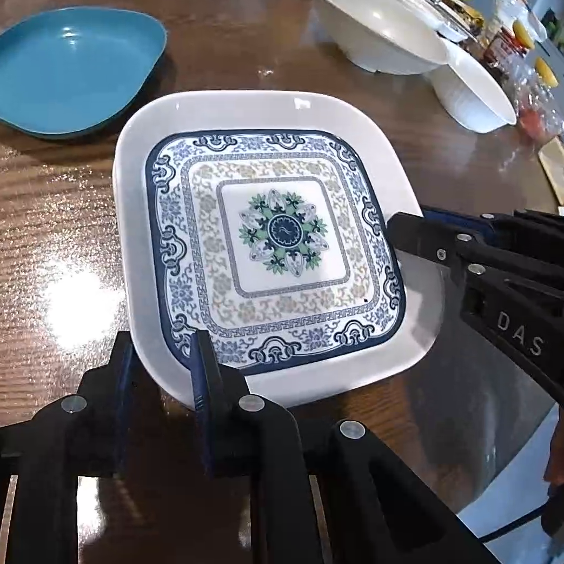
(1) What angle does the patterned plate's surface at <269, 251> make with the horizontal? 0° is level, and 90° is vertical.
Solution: 2 degrees
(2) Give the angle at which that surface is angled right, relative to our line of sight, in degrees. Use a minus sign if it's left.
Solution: 18
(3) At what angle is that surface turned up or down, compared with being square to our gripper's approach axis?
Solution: Up by 35 degrees
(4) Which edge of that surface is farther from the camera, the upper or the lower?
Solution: The upper edge
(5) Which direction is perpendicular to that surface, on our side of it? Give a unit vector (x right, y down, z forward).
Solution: (0.33, -0.26, -0.91)
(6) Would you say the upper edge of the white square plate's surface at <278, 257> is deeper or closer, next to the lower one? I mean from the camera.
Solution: Deeper
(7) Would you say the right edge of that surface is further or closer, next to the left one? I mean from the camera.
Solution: Further
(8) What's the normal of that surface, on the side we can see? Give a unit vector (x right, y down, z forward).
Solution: (0.33, -0.25, -0.91)
